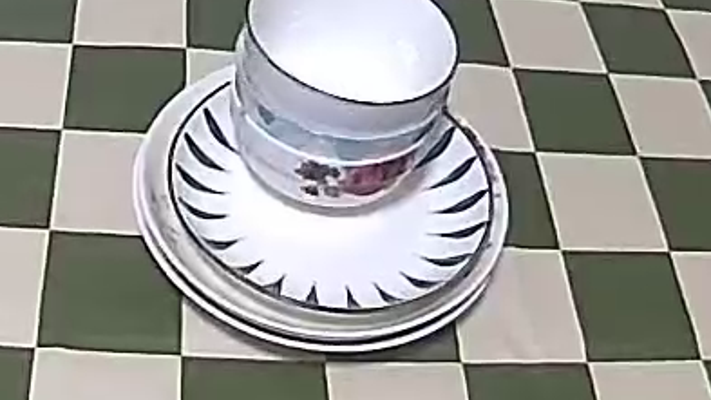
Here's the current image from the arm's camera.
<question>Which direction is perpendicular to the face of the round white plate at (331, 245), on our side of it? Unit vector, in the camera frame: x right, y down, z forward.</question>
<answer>(0.17, -0.59, -0.79)</answer>
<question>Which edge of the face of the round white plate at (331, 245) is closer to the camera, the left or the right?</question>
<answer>the left edge</answer>
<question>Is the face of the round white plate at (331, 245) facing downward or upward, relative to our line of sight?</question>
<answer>upward</answer>
